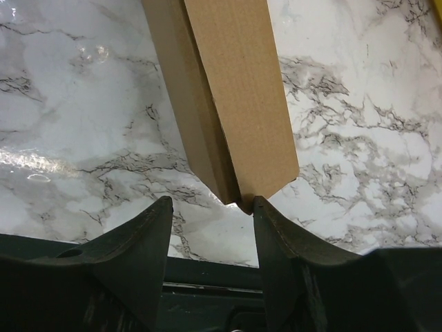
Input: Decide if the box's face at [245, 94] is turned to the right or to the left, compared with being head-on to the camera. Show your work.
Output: Normal (right, down, forward): [0.43, 0.15, -0.89]
Result: to the right
